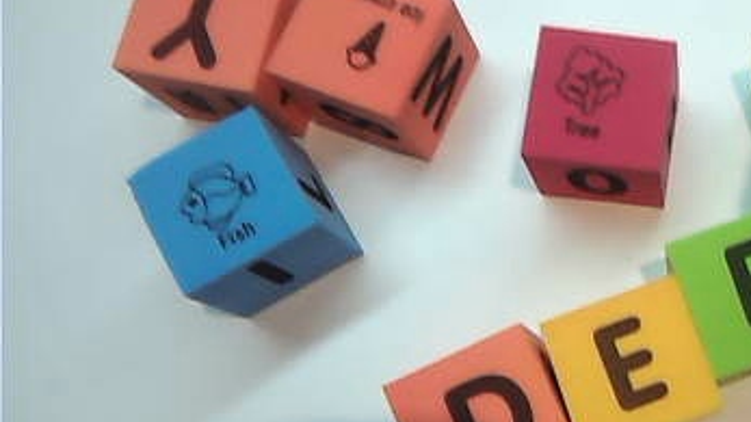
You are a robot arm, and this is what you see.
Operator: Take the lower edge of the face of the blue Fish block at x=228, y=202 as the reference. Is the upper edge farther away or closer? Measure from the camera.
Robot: Farther away
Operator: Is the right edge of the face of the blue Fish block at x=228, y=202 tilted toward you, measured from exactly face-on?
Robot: Yes
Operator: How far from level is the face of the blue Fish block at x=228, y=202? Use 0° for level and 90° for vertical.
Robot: 1°
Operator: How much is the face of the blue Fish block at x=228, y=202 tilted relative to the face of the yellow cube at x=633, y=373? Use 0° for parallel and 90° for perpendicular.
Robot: 1°
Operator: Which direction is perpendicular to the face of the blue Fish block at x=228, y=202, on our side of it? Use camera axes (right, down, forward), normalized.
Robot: (-0.29, -0.24, -0.93)
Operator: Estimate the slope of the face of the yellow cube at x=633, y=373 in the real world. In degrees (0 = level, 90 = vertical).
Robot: 0°
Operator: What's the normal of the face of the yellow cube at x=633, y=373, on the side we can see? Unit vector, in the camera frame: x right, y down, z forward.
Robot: (-0.28, -0.26, -0.92)
